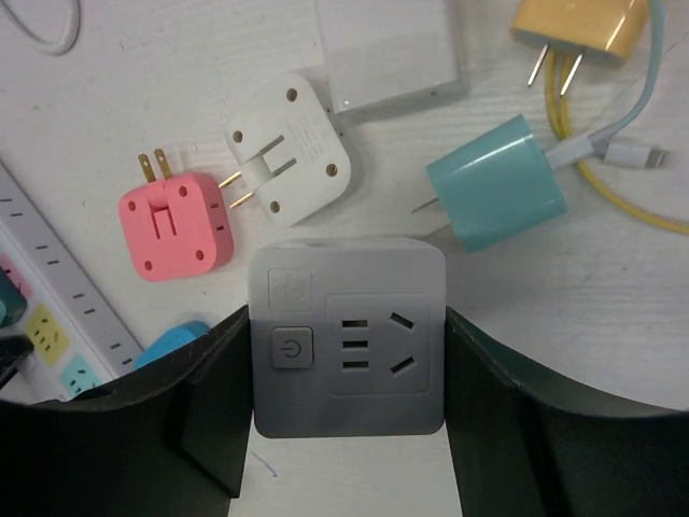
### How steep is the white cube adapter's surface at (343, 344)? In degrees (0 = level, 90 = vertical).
22 degrees.

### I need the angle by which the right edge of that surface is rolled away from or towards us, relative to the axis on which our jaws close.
0 degrees.

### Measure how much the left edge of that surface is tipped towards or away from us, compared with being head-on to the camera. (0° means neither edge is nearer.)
Away by 1 degree.

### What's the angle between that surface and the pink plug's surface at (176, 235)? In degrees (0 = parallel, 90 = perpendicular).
23 degrees.

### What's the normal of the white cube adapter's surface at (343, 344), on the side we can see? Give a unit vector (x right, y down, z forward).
x=-0.01, y=0.05, z=-1.00

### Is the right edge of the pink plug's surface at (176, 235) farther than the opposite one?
No.

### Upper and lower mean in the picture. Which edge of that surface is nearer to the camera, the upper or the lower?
Upper.

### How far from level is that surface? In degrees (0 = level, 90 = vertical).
0 degrees.

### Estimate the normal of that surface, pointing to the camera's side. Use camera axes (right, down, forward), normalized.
x=-0.37, y=0.19, z=-0.91

